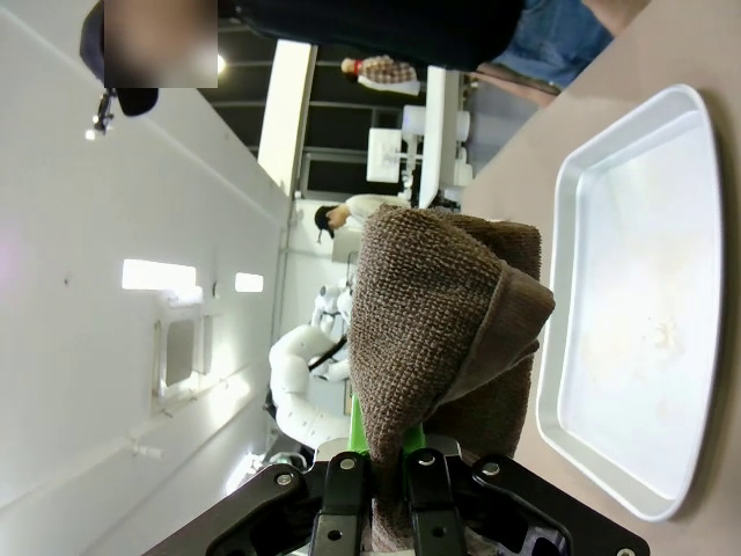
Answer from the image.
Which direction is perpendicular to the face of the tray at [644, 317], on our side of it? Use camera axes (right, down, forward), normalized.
x=-1.00, y=-0.09, z=-0.01
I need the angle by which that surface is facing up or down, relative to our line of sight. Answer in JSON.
{"direction": "up", "degrees": 6}
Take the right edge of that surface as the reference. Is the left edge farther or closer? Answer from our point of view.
farther
